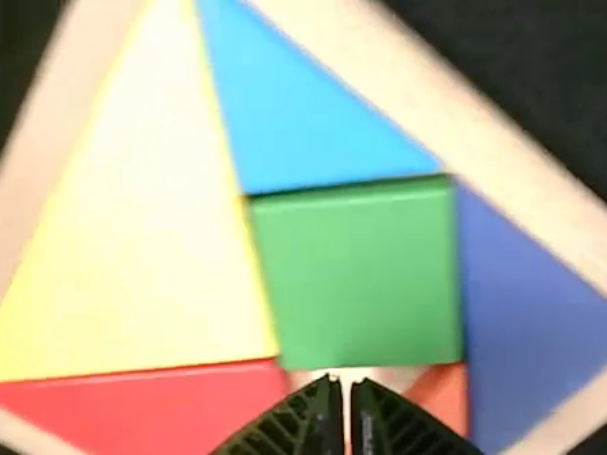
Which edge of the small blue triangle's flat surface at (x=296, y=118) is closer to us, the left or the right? The right edge
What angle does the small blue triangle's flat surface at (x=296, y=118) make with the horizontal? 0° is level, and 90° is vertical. 1°
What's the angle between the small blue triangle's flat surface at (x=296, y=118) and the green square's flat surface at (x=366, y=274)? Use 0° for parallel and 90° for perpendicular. 1°
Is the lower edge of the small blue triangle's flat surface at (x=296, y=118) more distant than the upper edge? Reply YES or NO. YES
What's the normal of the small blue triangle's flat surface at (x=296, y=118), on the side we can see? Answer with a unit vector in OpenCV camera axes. x=-0.16, y=0.36, z=-0.92
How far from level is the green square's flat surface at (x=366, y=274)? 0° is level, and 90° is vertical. 1°
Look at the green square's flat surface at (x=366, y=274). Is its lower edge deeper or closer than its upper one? Deeper
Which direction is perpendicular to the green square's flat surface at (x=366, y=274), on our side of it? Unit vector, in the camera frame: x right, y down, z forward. x=-0.17, y=0.36, z=-0.92
